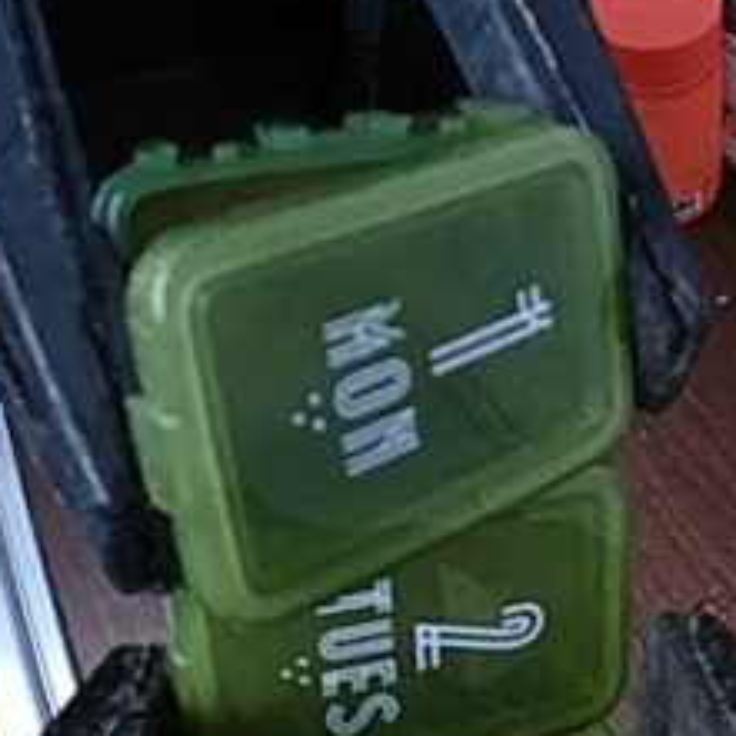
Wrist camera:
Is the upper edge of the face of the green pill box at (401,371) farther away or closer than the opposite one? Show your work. Normal (right, down, forward): x=0.55, y=0.23, z=-0.80
Result: closer
